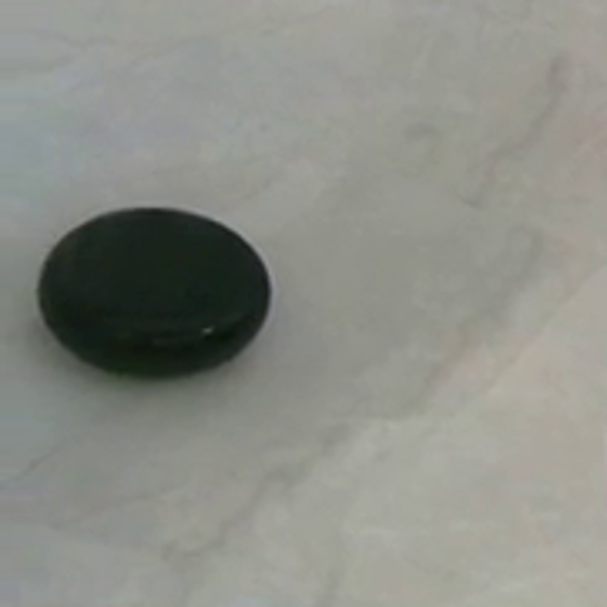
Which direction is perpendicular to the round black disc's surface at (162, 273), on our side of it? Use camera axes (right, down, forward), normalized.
[0.15, -0.62, -0.77]

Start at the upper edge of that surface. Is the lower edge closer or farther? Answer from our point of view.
Closer

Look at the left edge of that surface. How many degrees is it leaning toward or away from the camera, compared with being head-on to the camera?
Toward by 7 degrees

